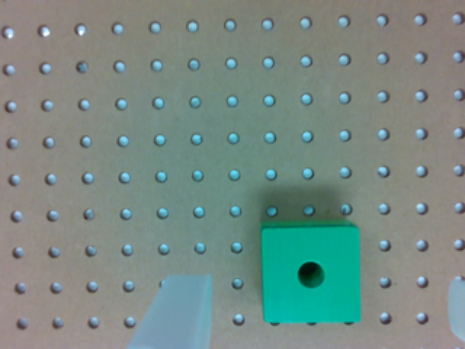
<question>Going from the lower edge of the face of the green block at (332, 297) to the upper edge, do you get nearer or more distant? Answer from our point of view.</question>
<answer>nearer</answer>
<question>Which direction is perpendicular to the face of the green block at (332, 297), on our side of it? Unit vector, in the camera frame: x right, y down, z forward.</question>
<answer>[-0.01, 0.07, -1.00]</answer>
